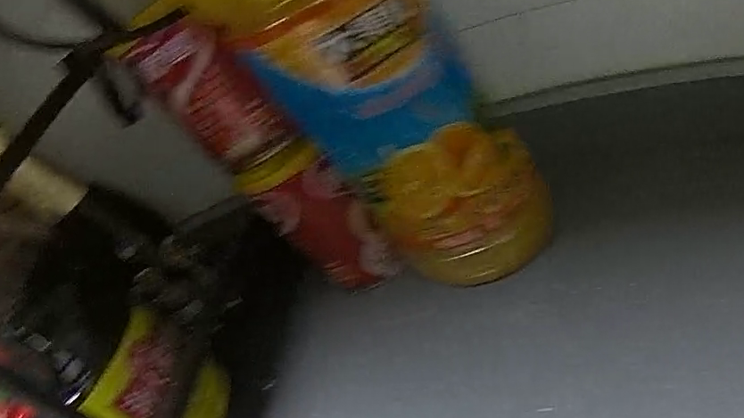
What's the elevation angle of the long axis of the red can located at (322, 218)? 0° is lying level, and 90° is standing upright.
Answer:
86 degrees
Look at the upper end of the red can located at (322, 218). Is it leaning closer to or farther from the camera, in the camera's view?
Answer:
Closer
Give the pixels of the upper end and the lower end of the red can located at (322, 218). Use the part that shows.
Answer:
(261, 154) and (382, 285)
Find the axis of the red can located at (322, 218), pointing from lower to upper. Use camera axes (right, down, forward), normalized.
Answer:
(-0.55, -0.69, -0.47)
